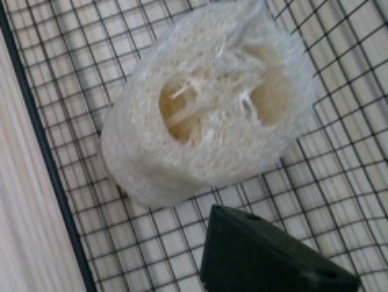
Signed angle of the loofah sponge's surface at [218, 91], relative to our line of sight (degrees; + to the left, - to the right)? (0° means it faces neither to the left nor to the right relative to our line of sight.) -22
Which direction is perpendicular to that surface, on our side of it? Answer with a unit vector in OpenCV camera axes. [0.32, 0.00, -0.95]
